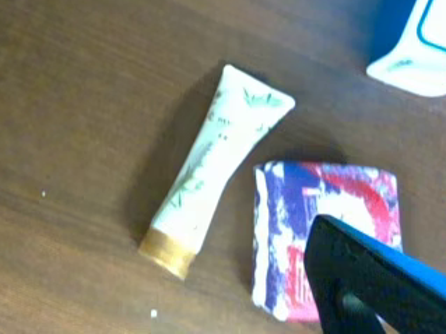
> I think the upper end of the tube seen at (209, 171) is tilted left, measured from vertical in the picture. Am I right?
Nope.
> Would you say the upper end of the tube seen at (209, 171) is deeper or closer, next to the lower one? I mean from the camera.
Deeper.
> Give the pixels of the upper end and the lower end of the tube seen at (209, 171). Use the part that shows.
(260, 79) and (158, 264)
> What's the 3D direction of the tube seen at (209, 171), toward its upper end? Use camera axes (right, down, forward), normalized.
x=0.46, y=-0.85, z=0.27
